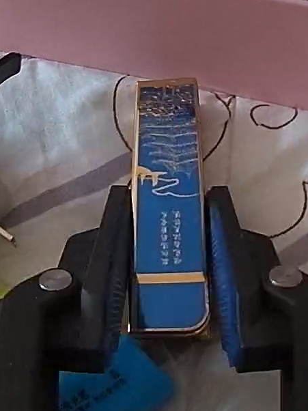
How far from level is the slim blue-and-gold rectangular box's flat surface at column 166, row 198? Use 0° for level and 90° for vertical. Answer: 2°
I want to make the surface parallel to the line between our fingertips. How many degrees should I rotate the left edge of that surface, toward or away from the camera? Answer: Turn it 3° toward the camera
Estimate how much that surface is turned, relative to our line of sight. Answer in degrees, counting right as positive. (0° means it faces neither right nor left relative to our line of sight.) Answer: -3
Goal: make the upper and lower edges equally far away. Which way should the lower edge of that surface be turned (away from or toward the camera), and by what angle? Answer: Turn it 27° away from the camera
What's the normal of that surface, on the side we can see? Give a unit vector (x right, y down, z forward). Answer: x=-0.06, y=-0.44, z=-0.90
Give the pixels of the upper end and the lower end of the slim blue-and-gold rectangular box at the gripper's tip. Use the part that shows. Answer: column 165, row 79 and column 173, row 336
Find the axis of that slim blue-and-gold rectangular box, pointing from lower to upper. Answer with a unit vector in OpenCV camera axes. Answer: x=-0.01, y=-0.90, z=0.44
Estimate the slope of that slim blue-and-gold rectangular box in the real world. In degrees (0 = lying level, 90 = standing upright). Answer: 2°
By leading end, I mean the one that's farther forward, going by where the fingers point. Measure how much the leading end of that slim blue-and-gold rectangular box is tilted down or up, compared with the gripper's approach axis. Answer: 34° up
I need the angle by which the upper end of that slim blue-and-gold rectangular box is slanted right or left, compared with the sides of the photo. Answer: 2° left
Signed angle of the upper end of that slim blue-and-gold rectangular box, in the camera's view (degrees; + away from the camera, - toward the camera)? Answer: 28
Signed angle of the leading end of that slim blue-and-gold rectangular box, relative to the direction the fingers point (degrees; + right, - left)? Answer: -2
